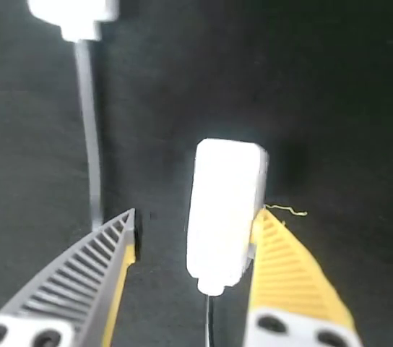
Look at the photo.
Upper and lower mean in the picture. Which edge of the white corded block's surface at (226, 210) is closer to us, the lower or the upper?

upper

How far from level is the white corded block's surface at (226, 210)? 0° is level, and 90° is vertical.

4°

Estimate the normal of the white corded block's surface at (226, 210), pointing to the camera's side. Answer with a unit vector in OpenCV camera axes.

(-0.18, 0.14, -0.97)

